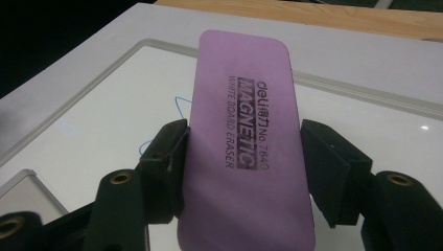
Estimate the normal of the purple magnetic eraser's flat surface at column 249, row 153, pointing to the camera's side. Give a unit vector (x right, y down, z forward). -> (0.07, -0.46, -0.88)
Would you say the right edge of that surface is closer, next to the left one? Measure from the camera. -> no
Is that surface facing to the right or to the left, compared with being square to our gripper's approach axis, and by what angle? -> 5° right
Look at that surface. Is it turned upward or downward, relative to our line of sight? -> up
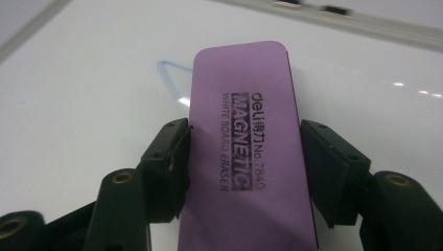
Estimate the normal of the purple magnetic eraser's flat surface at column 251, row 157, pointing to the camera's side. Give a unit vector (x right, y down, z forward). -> (-0.16, -0.40, -0.91)
